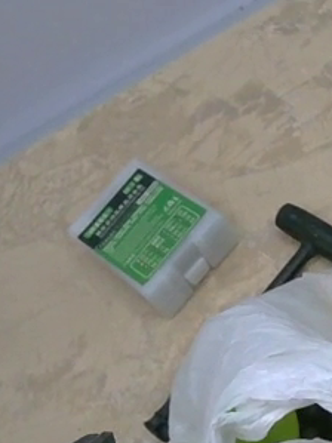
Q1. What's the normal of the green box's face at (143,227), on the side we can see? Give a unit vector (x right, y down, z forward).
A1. (-0.40, -0.51, -0.76)

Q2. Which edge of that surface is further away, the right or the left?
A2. The left edge.

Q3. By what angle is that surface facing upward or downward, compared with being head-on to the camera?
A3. Upward by 34°.

